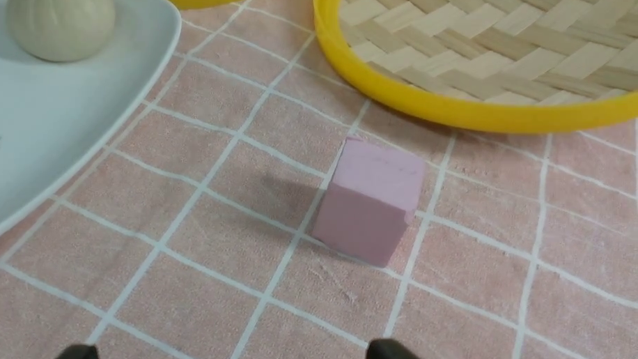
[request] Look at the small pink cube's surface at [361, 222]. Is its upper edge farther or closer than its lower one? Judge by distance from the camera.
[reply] Closer.
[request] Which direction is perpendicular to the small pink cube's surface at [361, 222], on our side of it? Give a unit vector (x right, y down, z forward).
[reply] x=-0.27, y=0.59, z=-0.77
